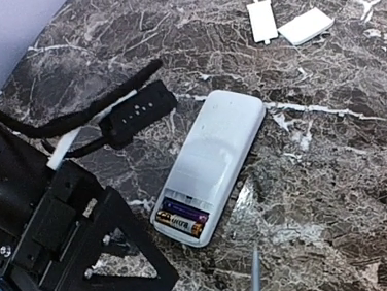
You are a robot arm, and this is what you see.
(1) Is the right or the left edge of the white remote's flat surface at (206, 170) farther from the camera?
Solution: Left
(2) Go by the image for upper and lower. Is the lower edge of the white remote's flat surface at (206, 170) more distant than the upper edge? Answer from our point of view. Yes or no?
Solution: No
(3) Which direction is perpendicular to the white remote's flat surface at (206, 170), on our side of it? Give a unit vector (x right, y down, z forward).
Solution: [-0.41, -0.41, -0.81]
